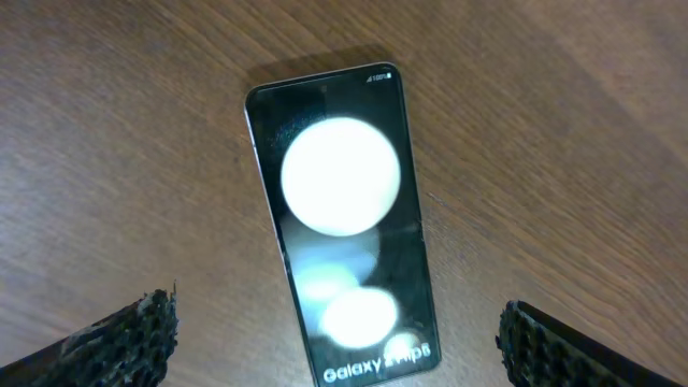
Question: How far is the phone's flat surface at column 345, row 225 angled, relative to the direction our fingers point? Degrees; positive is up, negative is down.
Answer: 16

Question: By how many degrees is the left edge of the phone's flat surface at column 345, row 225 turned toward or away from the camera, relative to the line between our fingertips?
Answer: Toward the camera by 8 degrees

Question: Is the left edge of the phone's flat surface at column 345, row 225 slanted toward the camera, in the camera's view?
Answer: Yes

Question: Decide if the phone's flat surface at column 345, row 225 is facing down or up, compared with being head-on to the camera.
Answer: Down

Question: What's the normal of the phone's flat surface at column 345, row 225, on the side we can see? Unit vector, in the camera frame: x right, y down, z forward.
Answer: [0.13, 0.17, -0.98]

